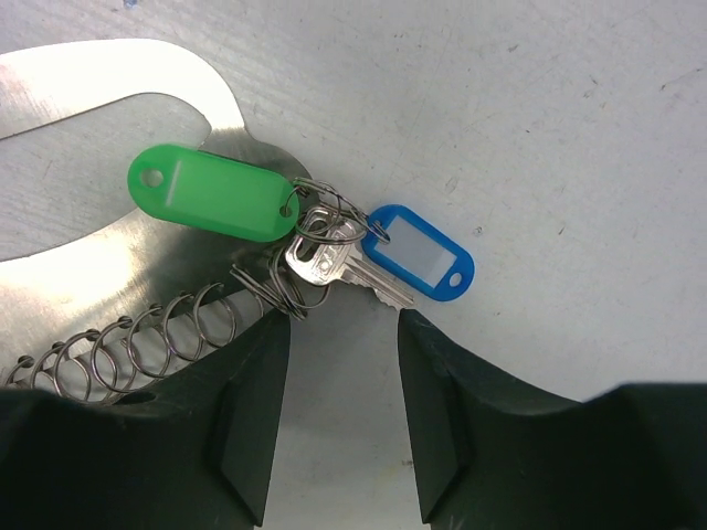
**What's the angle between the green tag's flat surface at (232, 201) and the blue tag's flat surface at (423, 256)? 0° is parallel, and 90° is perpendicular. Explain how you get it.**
Normal (right, down, forward): [0.29, 0.06, -0.95]
Other normal: [0.26, 0.25, -0.93]
Result: 11°

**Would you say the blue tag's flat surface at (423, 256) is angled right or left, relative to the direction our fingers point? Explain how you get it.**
Normal (right, down, forward): [0.26, 0.25, -0.93]
Fingers: [0.00, -0.76, 0.64]
Result: right

